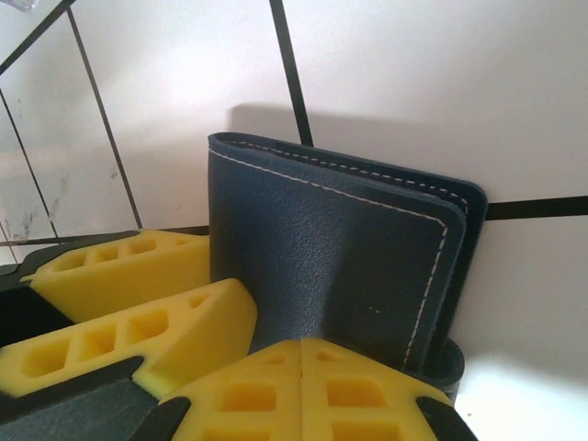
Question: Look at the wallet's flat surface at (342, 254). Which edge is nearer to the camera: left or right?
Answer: right

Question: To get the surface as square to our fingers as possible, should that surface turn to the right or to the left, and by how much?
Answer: turn it right by 33 deg

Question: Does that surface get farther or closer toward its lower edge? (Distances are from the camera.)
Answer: farther

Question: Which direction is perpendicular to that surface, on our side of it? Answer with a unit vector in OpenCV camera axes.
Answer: [-0.55, 0.25, -0.80]

